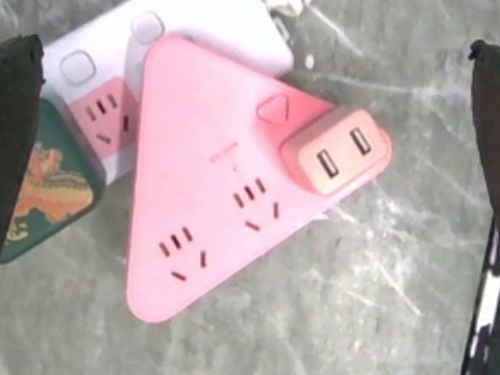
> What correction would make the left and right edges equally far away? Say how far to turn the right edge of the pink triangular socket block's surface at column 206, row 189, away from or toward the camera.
Turn it 5° toward the camera.
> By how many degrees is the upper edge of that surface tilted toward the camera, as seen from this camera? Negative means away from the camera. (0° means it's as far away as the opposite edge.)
8
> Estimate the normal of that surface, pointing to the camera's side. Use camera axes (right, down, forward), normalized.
(0.15, 0.13, -0.98)
